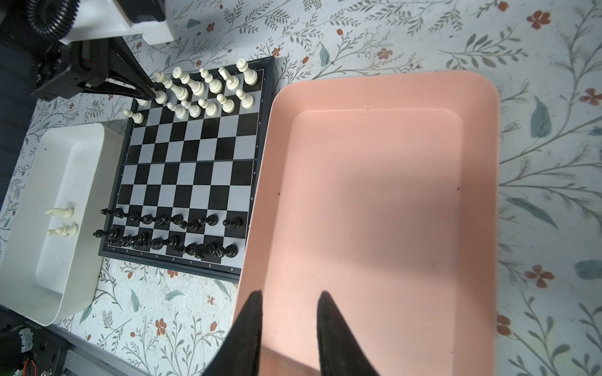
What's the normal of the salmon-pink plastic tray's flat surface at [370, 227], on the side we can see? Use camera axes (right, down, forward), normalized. (-0.29, -0.19, -0.94)
